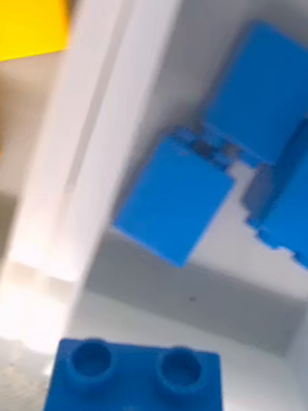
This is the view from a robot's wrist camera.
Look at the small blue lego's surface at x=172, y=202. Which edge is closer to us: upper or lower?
The upper edge
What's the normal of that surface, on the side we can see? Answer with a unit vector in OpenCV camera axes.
x=0.07, y=0.24, z=-0.97
